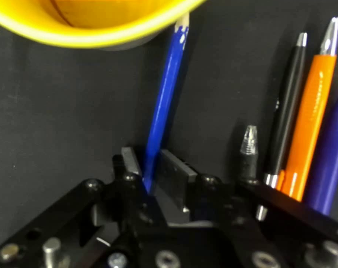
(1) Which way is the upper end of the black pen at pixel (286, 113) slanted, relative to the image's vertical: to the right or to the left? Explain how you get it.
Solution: Ends: upper (303, 32); lower (271, 187)
Result: Right.
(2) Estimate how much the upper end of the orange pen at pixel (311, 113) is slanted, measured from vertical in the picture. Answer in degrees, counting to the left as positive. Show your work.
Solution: Ends: upper (335, 17); lower (289, 198)
Result: -14
